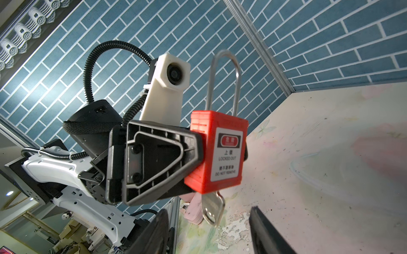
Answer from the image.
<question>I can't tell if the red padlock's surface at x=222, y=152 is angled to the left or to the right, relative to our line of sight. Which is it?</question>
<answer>right</answer>
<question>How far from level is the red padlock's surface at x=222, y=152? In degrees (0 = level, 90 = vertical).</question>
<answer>73 deg</answer>
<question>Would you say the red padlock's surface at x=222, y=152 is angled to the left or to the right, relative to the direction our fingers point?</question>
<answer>right</answer>
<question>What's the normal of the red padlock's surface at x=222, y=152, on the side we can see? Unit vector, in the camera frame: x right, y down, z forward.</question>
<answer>x=0.62, y=0.03, z=-0.78</answer>
